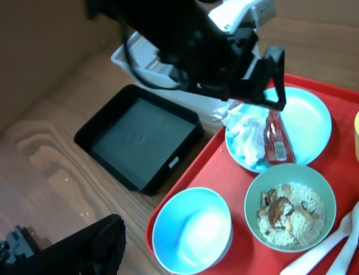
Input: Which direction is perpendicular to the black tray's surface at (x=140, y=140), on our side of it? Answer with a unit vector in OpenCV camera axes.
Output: (-0.45, -0.55, -0.71)
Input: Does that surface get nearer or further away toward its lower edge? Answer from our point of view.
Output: Nearer.
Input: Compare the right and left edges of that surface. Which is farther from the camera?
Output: The left edge.
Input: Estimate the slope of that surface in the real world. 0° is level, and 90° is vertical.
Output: 0 degrees.
